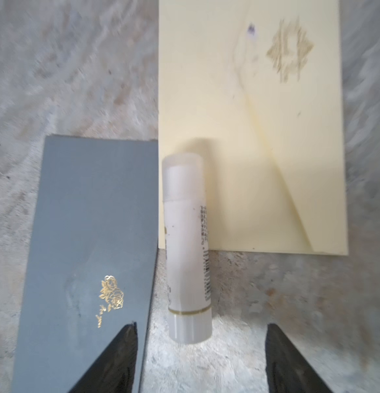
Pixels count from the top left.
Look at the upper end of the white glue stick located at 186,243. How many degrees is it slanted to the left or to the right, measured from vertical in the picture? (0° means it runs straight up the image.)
3° to the left

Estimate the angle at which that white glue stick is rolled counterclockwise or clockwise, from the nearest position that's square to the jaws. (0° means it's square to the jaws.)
4° counterclockwise

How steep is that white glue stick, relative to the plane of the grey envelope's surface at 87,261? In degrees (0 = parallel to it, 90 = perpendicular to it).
5°

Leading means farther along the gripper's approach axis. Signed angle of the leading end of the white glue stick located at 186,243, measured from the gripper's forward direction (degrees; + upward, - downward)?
63

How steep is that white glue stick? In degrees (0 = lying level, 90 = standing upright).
4°

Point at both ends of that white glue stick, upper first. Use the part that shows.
181,153 and 192,343

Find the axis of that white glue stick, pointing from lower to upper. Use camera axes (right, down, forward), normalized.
x=-0.06, y=-1.00, z=0.06

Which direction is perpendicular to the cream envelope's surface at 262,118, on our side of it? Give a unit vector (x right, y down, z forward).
x=-0.30, y=-0.11, z=-0.95

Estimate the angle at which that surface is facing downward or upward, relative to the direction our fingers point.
29° upward

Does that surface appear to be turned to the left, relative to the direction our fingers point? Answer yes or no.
yes

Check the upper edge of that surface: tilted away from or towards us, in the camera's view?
away from us

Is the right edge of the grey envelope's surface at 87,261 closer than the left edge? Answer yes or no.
yes

